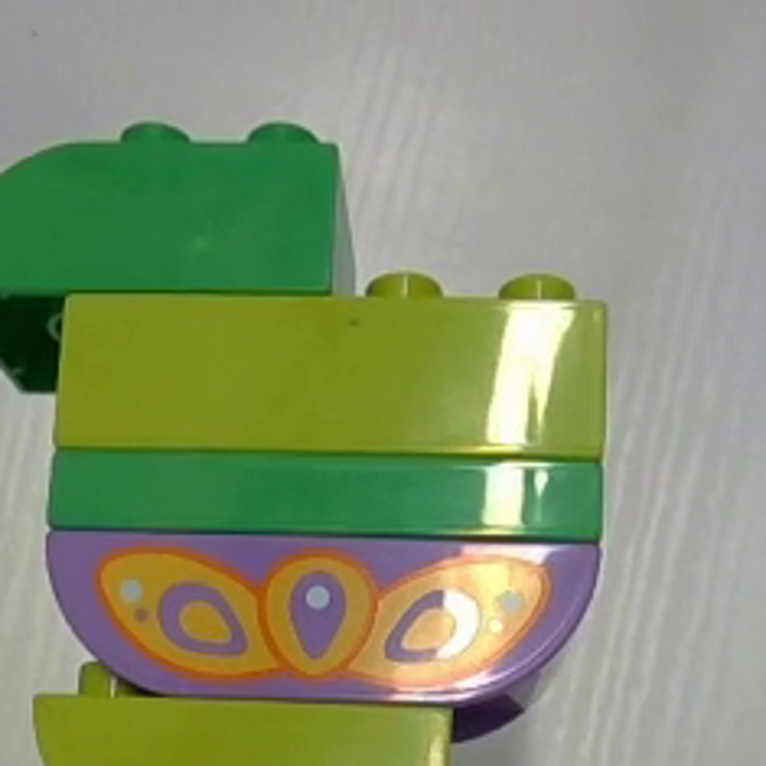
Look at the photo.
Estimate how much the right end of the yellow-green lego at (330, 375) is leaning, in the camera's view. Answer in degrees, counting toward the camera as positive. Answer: 5
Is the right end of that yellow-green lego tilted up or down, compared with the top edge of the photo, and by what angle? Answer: 2 deg up
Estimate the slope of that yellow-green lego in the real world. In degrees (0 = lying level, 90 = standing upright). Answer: 4 deg
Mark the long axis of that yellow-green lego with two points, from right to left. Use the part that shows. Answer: (607, 369) and (52, 384)
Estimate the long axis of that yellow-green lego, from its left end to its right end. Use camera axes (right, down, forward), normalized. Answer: [1.00, -0.02, -0.05]
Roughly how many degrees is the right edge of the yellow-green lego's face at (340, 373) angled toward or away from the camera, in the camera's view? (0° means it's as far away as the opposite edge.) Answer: 5 deg toward the camera
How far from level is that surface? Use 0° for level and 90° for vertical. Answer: 5 deg
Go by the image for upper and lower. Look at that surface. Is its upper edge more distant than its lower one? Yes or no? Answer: yes
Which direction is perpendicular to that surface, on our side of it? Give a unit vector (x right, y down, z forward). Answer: [-0.06, -0.39, -0.92]
